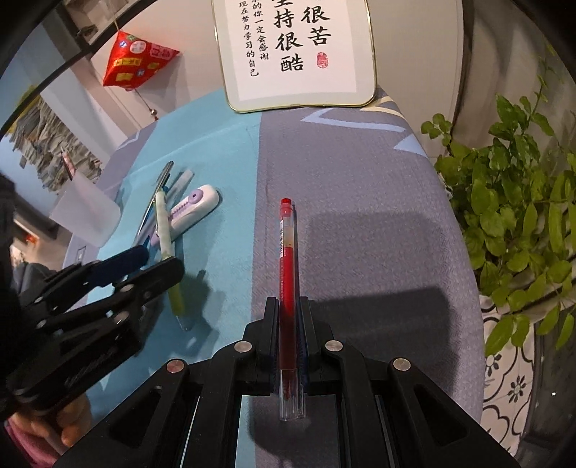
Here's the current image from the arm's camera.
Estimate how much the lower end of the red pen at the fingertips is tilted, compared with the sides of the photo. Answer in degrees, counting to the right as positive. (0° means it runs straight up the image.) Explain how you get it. Ends: lower (x=289, y=420); upper (x=286, y=198)
Result: 1
